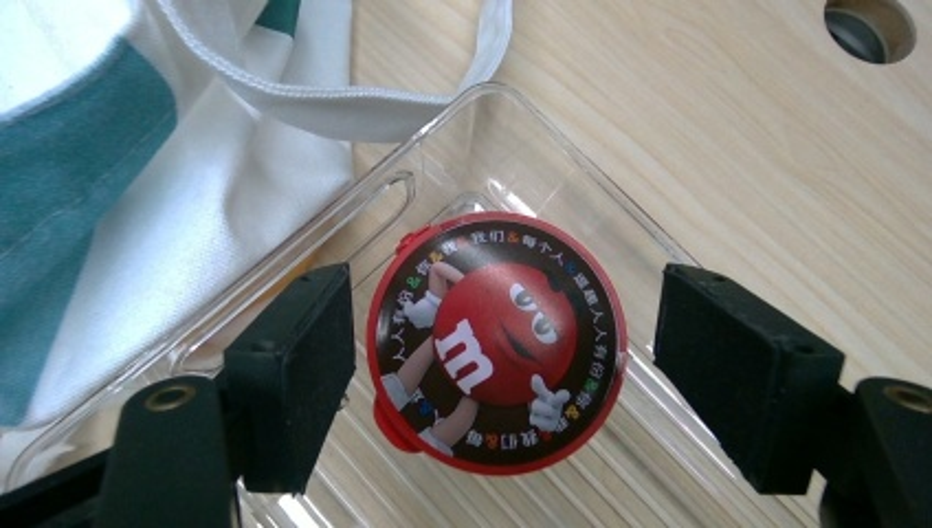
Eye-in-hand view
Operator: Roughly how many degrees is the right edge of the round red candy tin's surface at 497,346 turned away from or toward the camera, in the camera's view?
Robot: 4° away
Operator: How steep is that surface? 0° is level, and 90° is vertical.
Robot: 5°
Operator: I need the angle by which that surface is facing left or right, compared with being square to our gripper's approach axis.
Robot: 0°
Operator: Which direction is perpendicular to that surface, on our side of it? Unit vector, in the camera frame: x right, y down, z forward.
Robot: (0.01, -0.21, -0.98)
